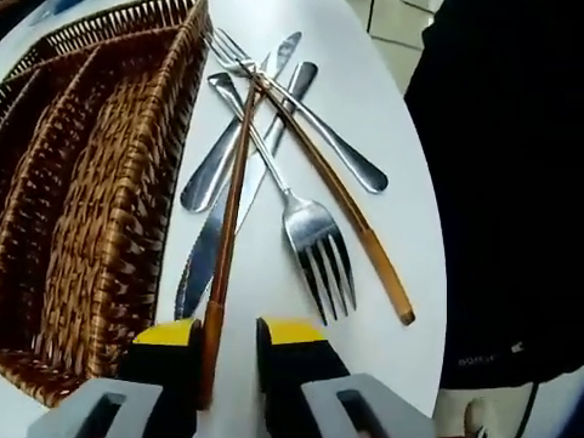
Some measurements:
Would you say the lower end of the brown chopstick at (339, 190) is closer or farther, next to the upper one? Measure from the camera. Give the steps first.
Ends: lower (408, 324); upper (246, 69)
Axis, upper to lower (right, down, forward): [0.48, 0.85, -0.23]
Result: Closer

